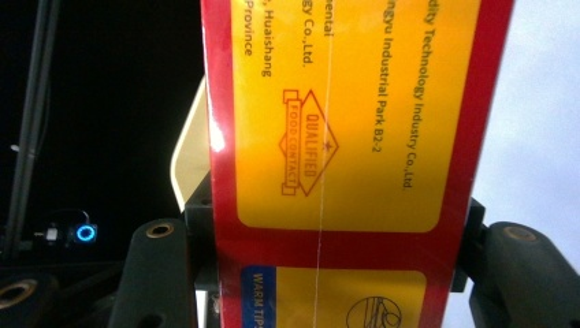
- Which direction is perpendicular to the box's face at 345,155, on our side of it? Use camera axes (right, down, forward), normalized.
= (-0.03, 0.33, -0.94)
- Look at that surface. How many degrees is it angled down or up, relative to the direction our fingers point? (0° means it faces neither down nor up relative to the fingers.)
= Down by 1°
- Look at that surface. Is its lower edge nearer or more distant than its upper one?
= More distant
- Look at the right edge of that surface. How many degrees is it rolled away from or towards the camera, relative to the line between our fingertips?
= Towards by 2°
